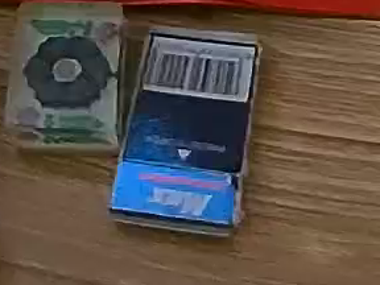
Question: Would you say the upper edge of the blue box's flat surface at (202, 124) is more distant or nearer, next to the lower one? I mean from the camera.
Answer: more distant

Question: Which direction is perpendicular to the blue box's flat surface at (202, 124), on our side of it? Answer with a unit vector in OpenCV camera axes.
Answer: (0.00, -0.41, -0.91)

